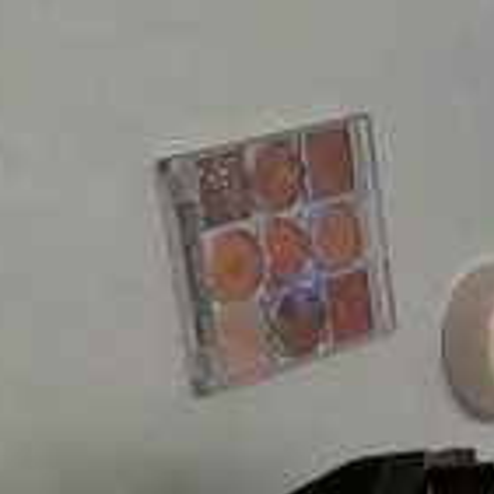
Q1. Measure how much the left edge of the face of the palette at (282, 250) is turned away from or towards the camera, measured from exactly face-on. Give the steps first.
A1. Normal (right, down, forward): (0.64, -0.05, -0.76)
Result: towards by 42°

